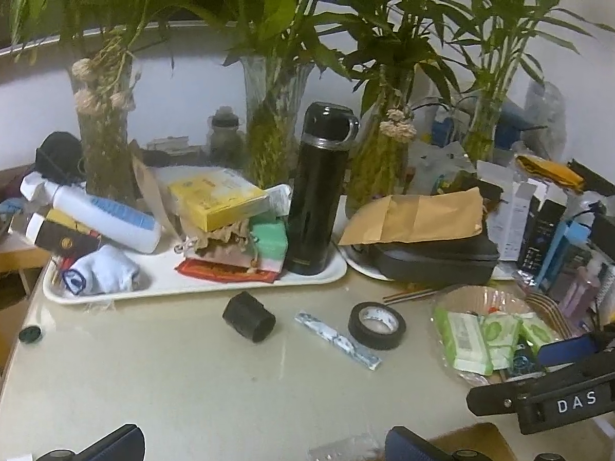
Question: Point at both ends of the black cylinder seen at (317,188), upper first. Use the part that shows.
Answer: (333,104) and (300,273)

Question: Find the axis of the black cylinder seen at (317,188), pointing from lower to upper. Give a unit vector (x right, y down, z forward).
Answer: x=0.18, y=-0.87, z=-0.46

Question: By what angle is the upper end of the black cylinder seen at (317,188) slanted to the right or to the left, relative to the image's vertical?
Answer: 11 degrees right

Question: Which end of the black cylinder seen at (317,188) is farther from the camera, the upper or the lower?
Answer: Lower

